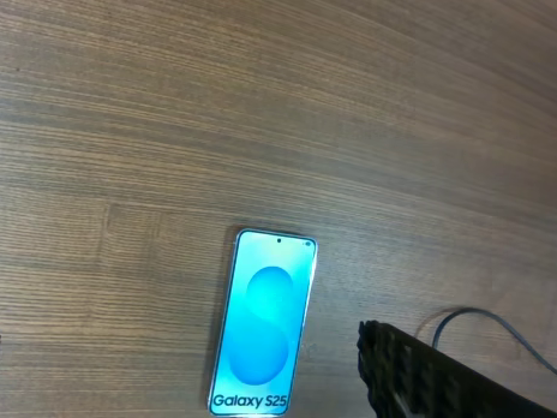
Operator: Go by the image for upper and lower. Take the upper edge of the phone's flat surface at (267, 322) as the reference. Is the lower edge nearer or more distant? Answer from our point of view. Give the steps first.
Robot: Normal (right, down, forward): (0.46, 0.07, -0.88)
Result: More distant.
